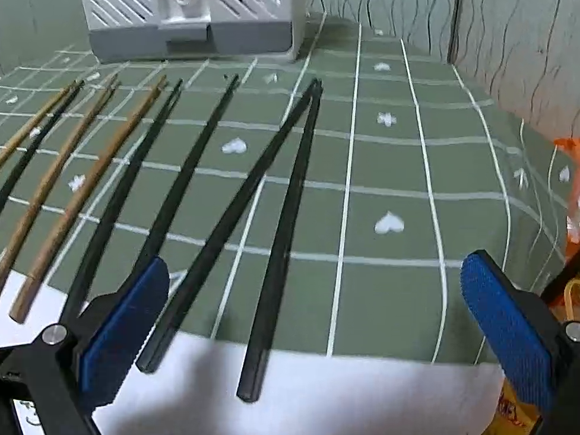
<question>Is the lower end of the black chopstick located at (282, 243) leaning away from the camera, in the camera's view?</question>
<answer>No</answer>
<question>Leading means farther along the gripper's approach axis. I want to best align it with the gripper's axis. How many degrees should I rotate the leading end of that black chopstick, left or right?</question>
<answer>Turn it 8° left</answer>
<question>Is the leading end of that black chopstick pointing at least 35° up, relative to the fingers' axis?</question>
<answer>No</answer>
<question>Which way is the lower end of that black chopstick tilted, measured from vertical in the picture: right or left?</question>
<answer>Left</answer>
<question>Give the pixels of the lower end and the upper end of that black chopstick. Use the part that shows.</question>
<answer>(247, 402) and (320, 83)</answer>
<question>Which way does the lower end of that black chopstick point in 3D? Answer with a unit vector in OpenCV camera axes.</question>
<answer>x=-0.17, y=0.74, z=-0.65</answer>
